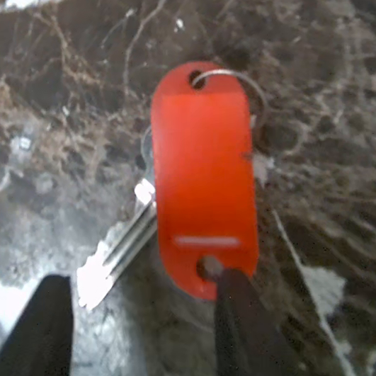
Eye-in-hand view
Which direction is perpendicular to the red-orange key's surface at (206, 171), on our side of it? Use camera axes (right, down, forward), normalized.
[-0.06, 0.21, -0.98]
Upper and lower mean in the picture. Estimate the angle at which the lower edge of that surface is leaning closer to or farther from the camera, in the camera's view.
10 degrees farther from the camera
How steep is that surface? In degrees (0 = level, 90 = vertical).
9 degrees
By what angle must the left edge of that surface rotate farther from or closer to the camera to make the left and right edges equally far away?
turn it 1 degree closer to the camera
